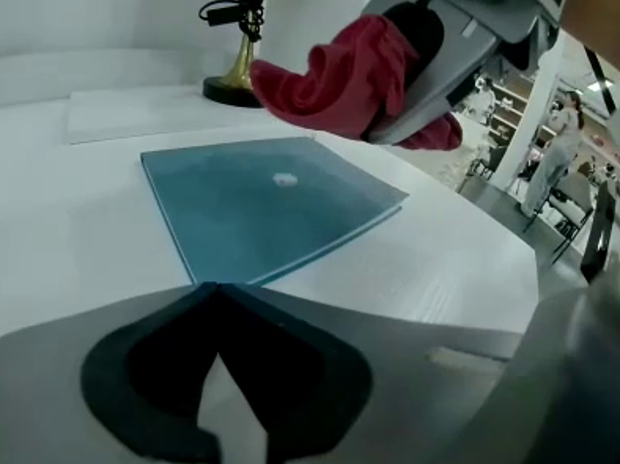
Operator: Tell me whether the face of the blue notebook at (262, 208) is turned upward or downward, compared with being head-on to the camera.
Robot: upward
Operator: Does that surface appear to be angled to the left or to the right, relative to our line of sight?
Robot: to the right
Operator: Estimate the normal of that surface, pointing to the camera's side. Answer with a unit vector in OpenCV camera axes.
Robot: x=0.35, y=-0.69, z=-0.63
